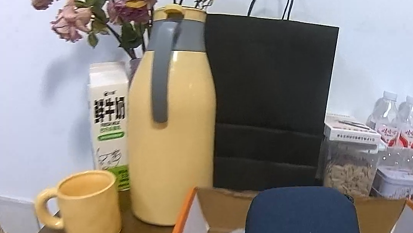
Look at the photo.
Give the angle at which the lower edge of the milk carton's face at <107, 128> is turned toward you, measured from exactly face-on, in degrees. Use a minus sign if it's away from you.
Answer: -11
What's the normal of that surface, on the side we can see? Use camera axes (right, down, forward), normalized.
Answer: (0.42, 0.17, -0.89)
